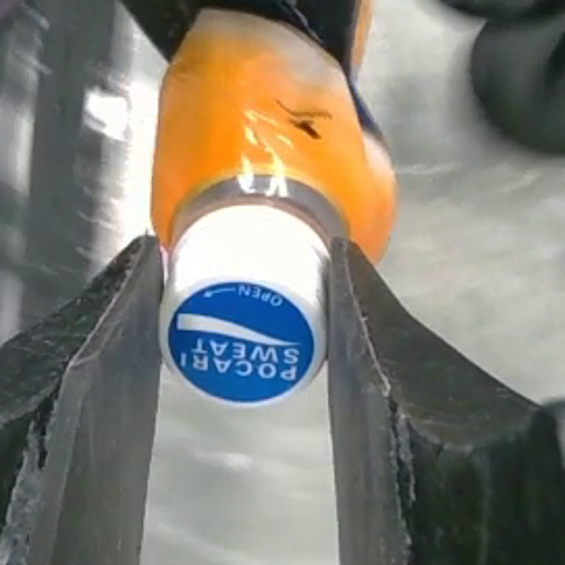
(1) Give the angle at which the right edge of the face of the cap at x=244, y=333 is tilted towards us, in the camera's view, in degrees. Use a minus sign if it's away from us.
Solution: 6
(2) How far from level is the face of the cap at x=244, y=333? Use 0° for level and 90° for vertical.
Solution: 41°.
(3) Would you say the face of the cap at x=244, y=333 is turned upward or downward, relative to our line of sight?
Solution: Down.
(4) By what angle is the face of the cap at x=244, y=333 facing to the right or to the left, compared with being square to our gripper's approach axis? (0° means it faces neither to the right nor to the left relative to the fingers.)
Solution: 3° left.
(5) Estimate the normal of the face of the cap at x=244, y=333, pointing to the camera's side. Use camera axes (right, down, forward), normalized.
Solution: (-0.05, 0.51, -0.86)
